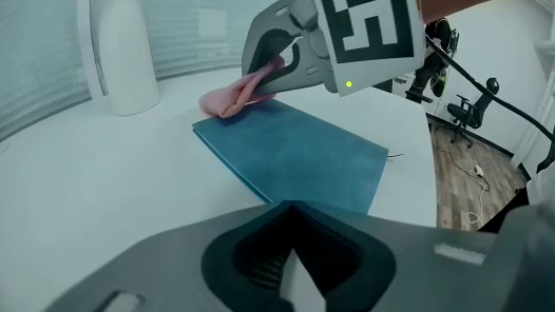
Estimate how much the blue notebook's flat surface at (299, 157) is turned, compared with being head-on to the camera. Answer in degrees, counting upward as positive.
45

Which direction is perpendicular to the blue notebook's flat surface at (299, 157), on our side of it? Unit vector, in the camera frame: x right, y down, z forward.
x=0.05, y=-0.71, z=-0.70

